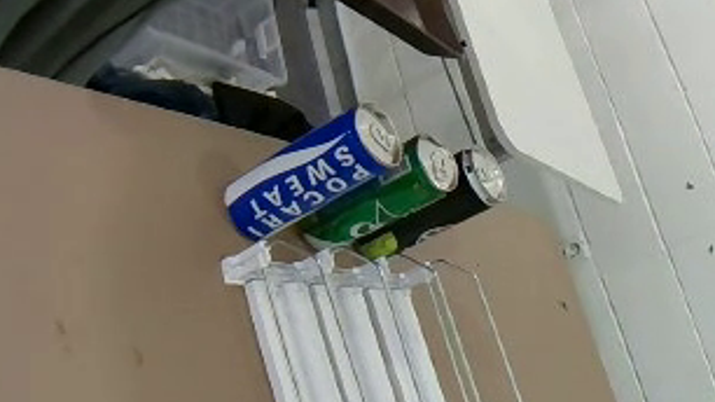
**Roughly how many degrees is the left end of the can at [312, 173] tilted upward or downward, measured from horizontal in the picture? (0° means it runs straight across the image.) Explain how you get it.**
Ends: left [230, 219]; right [395, 129]
Result: Downward by 29 degrees

